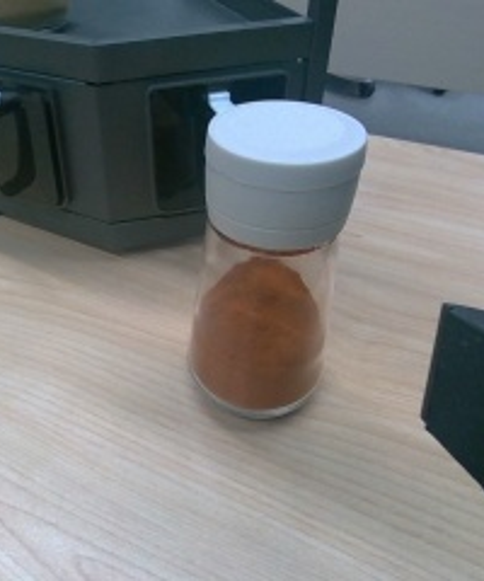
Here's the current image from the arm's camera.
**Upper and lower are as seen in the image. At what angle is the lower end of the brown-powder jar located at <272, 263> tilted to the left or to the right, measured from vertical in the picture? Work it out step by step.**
Ends: lower <255, 418>; upper <288, 102>
Result: 6 degrees to the left

